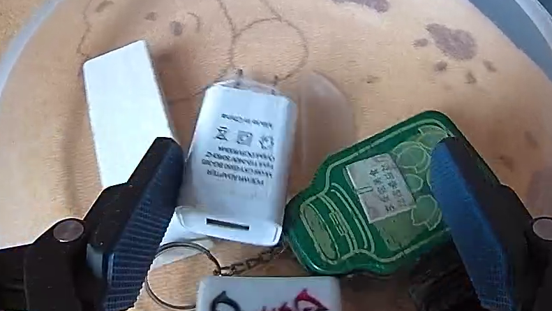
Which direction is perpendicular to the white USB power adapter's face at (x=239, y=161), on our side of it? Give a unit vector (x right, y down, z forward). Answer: [0.07, -0.38, -0.92]
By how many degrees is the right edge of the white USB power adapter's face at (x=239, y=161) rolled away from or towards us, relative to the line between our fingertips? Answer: away by 8°
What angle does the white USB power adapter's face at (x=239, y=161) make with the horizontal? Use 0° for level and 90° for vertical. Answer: 10°
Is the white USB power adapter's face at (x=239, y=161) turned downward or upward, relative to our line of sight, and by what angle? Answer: up by 21°
